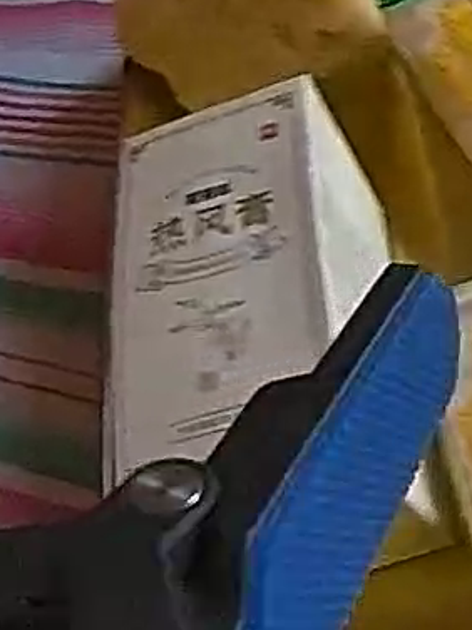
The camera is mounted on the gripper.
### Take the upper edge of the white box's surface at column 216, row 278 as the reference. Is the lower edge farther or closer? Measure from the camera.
closer

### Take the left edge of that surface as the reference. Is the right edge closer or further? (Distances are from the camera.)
closer

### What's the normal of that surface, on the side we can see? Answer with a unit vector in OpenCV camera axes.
(-0.45, -0.50, -0.74)

